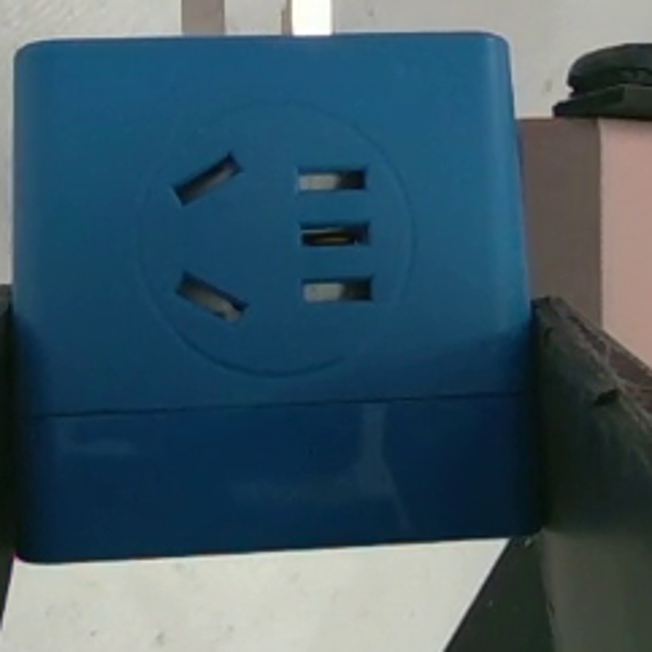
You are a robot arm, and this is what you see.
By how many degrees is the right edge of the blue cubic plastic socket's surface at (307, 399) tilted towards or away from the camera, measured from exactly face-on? Away from the camera by 4°.
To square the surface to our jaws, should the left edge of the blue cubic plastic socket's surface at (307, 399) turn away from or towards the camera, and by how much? Turn it away from the camera by 5°.
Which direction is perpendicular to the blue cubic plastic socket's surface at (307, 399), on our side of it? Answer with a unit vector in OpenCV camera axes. [0.09, -0.07, -0.99]
